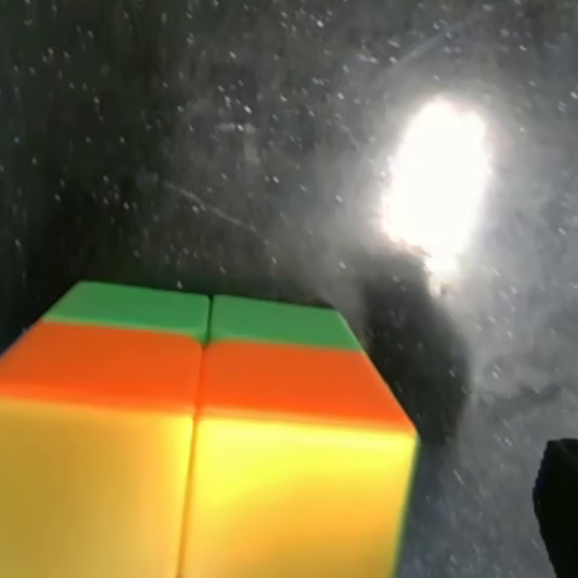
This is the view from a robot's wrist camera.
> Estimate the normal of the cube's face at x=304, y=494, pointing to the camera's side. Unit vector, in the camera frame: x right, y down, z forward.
(0.14, 0.19, -0.97)
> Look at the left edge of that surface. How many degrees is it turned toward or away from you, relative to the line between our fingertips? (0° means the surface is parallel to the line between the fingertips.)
6° toward.
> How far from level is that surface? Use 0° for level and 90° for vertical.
3°.
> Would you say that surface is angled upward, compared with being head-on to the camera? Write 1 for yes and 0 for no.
0
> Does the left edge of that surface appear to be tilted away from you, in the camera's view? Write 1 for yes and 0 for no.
0
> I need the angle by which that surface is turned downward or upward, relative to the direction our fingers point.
21° up.
